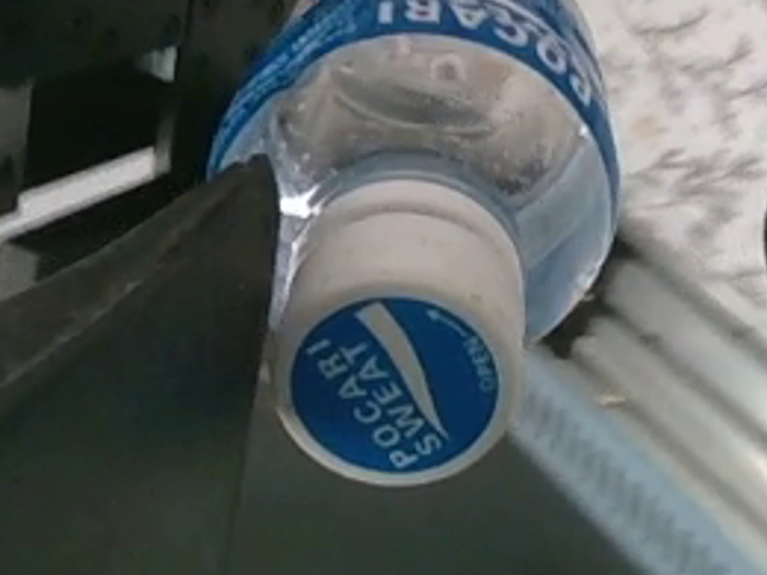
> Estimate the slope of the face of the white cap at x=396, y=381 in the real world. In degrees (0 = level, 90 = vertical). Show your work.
Normal (right, down, forward): [-0.11, 0.48, -0.87]
Up: [-0.77, -0.01, -0.63]
Result: 51°
